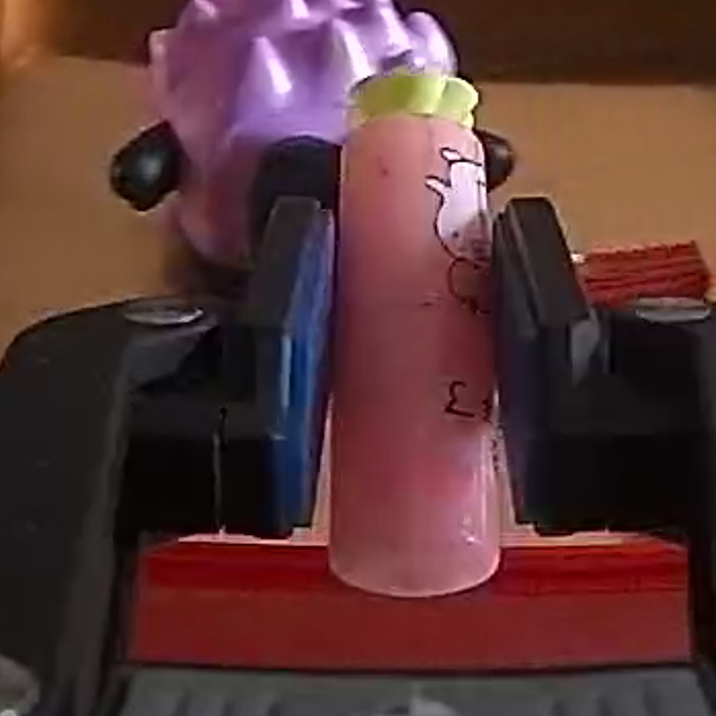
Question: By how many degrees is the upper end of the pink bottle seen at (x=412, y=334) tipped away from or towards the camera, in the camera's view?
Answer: 21 deg away from the camera.

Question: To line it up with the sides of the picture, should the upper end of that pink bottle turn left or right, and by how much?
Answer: Turn it 2 deg right.

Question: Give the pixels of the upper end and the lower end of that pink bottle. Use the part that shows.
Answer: (x=403, y=70) and (x=420, y=596)

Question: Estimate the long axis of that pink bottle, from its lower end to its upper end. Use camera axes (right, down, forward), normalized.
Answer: (-0.01, -0.94, 0.33)

